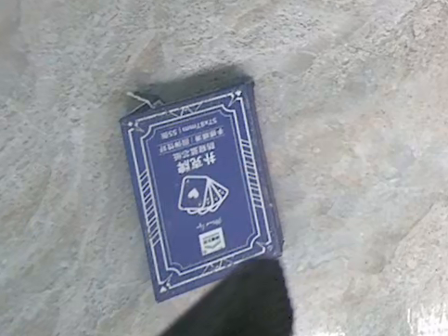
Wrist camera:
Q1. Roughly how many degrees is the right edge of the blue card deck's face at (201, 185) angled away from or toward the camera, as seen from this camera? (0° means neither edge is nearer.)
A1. toward by 8°

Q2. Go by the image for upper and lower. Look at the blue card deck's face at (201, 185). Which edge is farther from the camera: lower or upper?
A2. lower

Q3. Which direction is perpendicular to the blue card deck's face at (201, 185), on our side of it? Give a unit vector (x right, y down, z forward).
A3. (-0.11, 0.17, -0.98)

